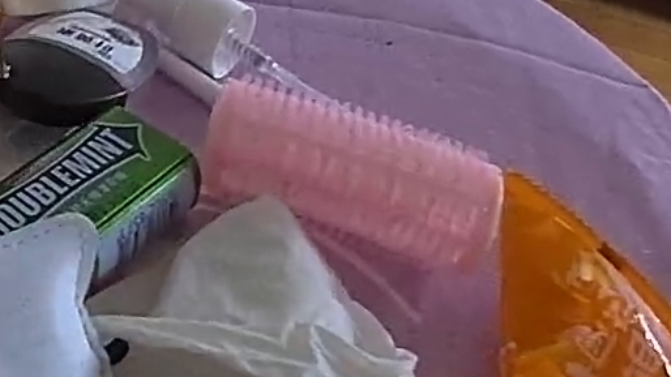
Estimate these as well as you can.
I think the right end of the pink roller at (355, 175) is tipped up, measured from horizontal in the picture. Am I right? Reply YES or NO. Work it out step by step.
Ends: right (496, 231); left (209, 126)
Result: NO
